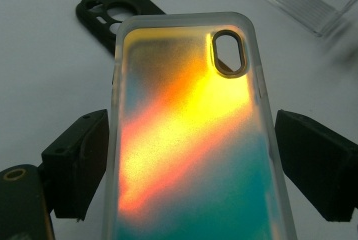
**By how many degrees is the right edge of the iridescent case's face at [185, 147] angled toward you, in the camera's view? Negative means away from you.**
-2

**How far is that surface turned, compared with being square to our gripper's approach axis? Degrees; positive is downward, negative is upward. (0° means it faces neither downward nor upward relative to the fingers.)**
-37

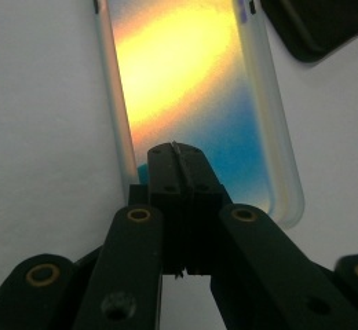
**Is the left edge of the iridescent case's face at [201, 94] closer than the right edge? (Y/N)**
Y

